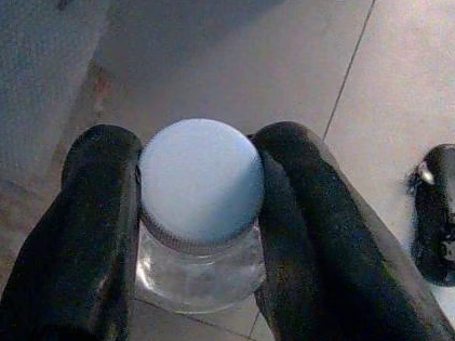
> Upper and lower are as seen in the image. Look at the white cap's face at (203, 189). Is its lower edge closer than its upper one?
yes
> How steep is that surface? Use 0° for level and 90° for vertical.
18°
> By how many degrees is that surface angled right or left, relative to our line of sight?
0°
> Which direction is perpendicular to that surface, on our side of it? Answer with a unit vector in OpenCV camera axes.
x=0.04, y=-0.18, z=-0.98
